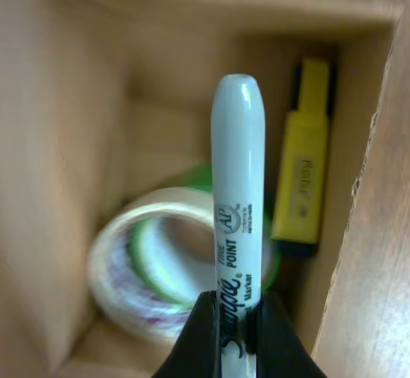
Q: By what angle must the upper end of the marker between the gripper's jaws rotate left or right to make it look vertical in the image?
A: turn it left by 1 degree
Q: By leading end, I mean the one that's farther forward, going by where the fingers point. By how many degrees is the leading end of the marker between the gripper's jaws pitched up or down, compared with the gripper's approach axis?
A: up by 75 degrees
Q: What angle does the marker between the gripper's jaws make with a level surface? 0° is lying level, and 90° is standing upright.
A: 8 degrees
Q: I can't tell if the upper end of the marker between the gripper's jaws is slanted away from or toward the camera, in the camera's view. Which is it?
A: toward
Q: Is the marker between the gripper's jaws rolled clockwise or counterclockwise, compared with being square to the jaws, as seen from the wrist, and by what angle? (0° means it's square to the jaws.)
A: 0 degrees
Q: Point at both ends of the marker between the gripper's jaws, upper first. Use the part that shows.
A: (239,74) and (236,377)
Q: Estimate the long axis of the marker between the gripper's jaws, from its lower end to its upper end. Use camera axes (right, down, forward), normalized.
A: [-0.01, -0.98, -0.19]
